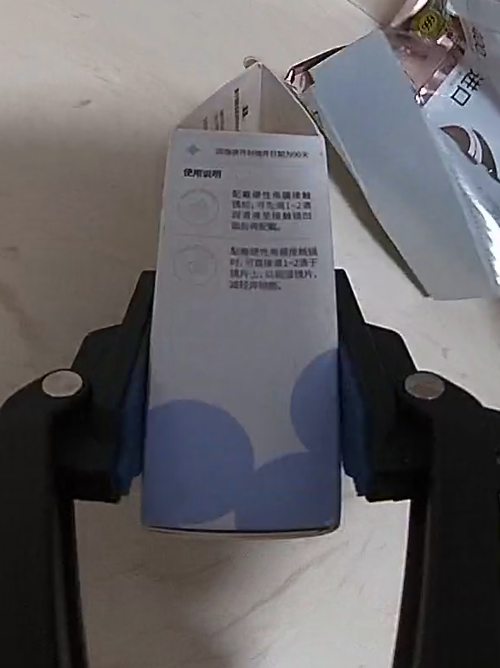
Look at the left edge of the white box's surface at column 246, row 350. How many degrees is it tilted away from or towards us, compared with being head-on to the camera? 3 deg towards
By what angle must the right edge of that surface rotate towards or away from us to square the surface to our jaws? turn it 1 deg towards us
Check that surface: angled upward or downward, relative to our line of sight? up
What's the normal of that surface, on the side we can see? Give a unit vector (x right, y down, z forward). x=0.06, y=-0.18, z=-0.98
